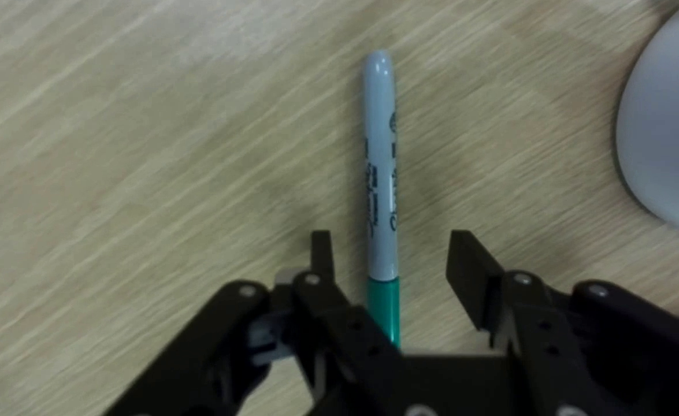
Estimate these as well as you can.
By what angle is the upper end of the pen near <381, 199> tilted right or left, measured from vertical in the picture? left by 1 degree
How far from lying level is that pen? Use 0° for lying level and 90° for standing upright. 3 degrees
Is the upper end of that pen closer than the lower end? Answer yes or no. yes
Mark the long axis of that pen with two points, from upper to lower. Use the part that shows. <378, 50> and <384, 346>
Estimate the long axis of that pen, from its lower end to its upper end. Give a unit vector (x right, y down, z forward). (-0.05, -0.96, -0.27)
